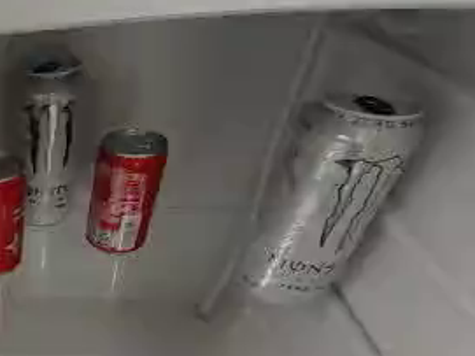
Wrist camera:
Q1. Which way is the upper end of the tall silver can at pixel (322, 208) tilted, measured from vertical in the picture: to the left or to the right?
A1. right

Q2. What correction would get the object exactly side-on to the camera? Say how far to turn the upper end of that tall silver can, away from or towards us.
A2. turn it 26° away from us

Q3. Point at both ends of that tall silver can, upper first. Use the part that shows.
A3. (377, 97) and (271, 302)

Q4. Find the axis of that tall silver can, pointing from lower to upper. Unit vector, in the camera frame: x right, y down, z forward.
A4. [0.23, -0.89, -0.40]

